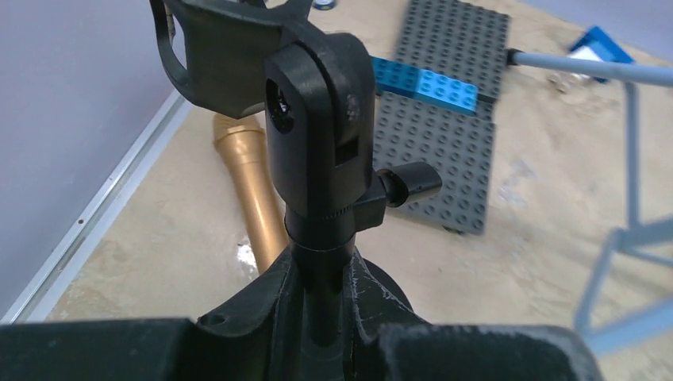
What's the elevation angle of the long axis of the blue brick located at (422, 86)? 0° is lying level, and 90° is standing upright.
0 deg
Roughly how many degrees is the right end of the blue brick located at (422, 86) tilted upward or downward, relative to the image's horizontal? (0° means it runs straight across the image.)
16 deg downward
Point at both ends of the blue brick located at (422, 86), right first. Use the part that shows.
(478, 102) and (368, 70)
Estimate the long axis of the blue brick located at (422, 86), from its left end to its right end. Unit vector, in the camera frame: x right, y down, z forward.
x=0.96, y=0.27, z=-0.01
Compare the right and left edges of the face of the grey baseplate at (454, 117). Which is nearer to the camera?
The left edge
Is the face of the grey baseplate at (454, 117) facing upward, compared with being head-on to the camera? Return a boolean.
True
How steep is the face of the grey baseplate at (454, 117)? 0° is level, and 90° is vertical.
0 deg
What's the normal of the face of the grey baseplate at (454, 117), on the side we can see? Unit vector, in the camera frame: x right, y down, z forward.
x=0.07, y=-0.34, z=-0.94
